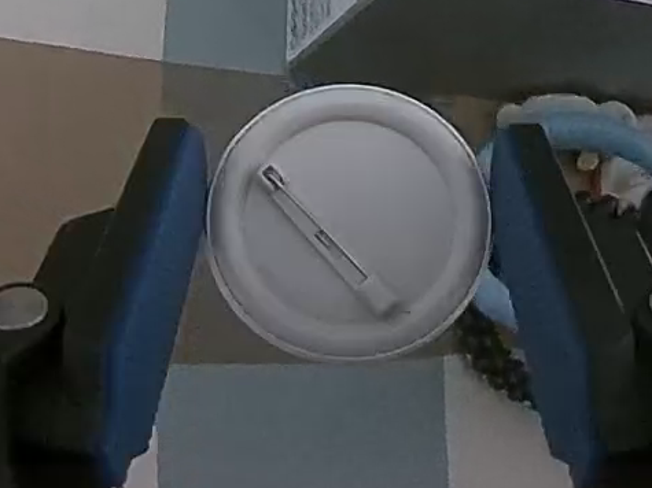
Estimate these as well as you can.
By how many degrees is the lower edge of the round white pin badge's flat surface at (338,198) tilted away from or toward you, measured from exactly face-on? 7 deg toward me
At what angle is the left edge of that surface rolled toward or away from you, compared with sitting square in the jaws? 2 deg toward me
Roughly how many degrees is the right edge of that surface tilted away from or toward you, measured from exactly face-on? 3 deg away from me
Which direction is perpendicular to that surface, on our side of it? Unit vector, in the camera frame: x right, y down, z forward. (0.04, -0.07, -1.00)
